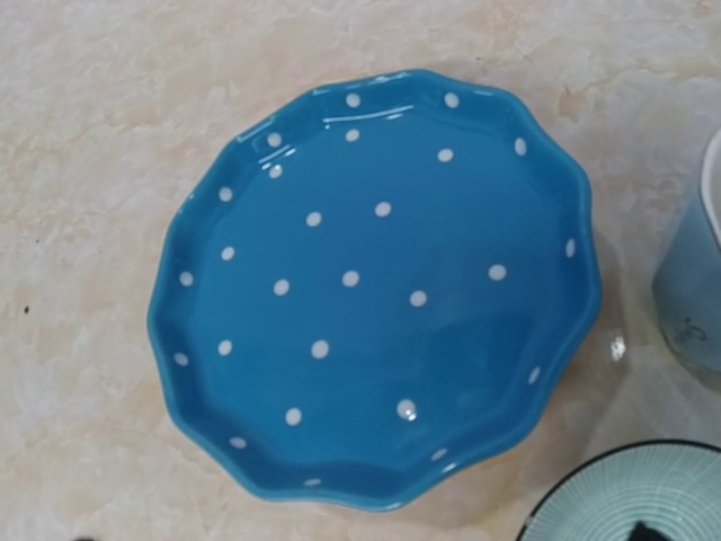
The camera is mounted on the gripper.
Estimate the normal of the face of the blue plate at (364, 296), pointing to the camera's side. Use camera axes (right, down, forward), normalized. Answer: (-0.34, -0.40, -0.85)
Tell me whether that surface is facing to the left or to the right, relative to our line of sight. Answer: left
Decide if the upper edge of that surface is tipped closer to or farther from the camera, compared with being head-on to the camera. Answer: farther
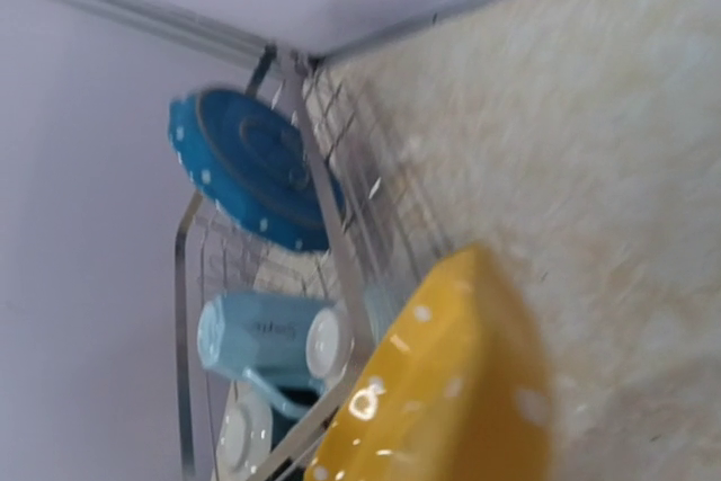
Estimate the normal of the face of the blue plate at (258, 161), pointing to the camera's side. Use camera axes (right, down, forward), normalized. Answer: (0.68, -0.61, -0.41)
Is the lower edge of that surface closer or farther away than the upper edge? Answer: closer
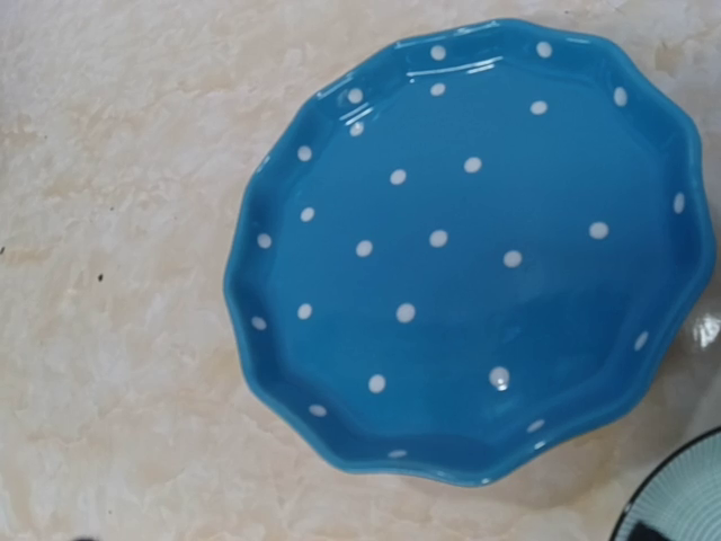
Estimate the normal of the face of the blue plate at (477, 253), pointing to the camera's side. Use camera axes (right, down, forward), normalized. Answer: (-0.45, -0.37, -0.82)
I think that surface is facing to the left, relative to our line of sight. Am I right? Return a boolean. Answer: true
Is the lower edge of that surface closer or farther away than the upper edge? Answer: closer
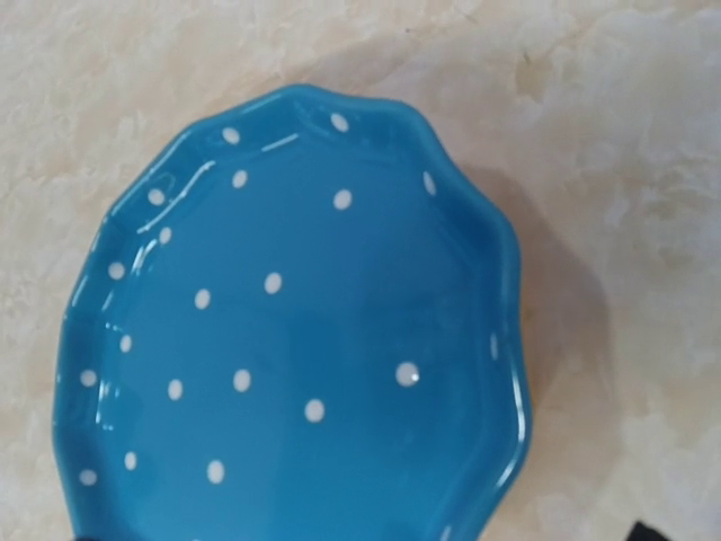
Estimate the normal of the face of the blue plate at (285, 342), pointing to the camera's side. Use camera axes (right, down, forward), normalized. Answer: (-0.49, -0.24, -0.84)
